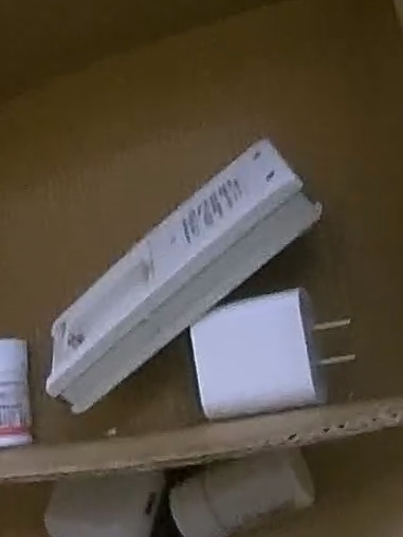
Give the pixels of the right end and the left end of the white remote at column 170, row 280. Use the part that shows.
column 297, row 172 and column 45, row 391
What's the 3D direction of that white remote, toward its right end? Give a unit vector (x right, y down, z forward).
[0.74, -0.63, -0.25]
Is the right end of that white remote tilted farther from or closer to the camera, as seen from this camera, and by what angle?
19° closer to the camera
